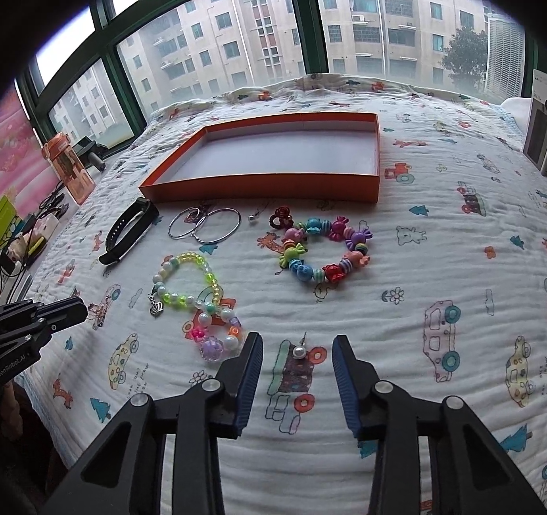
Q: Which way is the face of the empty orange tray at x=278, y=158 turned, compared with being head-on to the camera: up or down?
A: up
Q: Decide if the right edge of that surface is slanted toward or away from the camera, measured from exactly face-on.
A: toward
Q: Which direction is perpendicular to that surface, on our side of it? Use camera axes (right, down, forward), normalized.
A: [-0.23, -0.61, -0.75]
